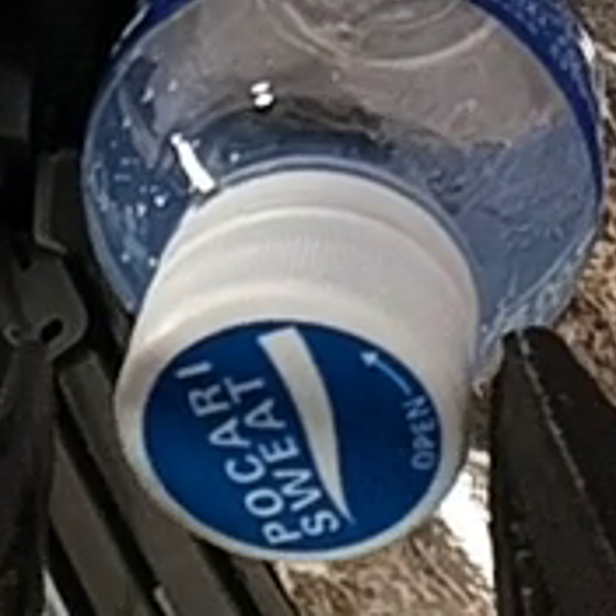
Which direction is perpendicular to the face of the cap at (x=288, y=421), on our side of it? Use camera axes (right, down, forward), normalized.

x=-0.06, y=0.57, z=-0.82

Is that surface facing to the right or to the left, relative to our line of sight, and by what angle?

5° left

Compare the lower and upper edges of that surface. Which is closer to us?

upper

